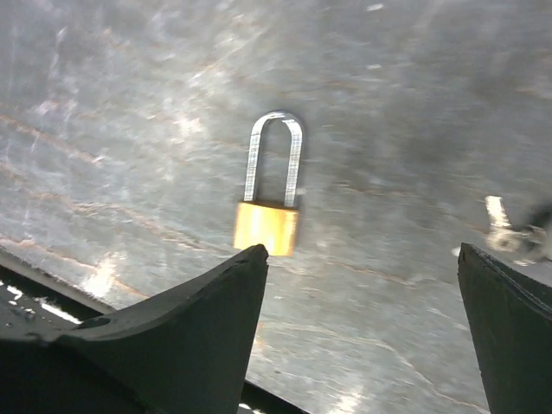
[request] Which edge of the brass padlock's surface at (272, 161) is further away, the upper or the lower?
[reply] the lower edge
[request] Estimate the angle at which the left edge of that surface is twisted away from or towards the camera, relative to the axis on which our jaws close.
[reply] 3 degrees towards the camera
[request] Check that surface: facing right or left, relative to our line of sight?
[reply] left
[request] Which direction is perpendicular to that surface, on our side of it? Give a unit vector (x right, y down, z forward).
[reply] [-0.17, 0.32, -0.93]
